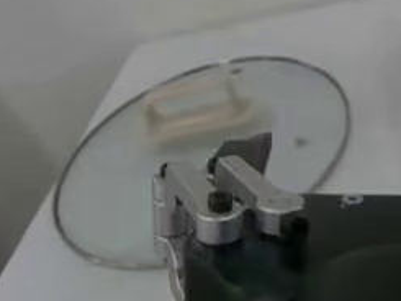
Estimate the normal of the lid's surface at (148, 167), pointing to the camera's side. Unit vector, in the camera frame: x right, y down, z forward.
x=-0.33, y=-0.73, z=-0.60
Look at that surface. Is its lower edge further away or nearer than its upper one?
nearer
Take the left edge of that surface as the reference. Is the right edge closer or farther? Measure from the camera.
closer
